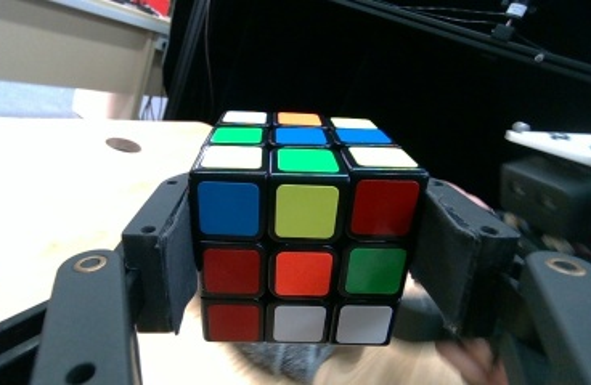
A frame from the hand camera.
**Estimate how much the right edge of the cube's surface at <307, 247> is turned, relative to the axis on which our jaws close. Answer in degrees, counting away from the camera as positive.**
-1

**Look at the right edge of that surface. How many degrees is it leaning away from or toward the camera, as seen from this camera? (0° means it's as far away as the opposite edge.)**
6 deg away from the camera.

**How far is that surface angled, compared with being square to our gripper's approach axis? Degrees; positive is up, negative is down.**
-3

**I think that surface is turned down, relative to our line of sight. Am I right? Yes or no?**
Yes.

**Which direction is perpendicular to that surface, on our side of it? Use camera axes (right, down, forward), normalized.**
[0.06, 0.36, -0.93]

